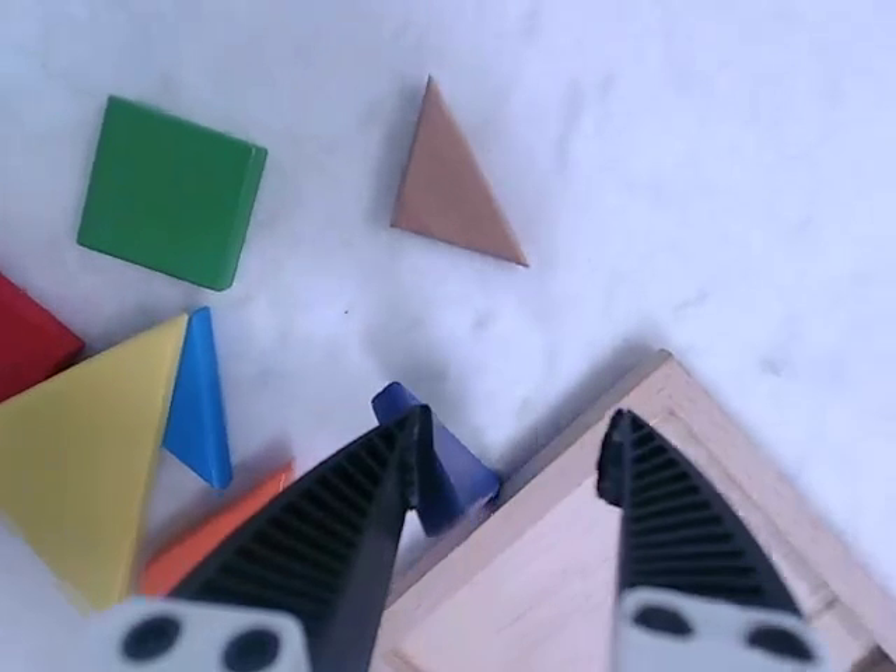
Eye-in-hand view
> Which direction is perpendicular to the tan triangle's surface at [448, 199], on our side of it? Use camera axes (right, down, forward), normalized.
x=0.05, y=0.26, z=-0.96
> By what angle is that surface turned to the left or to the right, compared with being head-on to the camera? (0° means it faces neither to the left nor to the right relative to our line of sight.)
3 degrees right
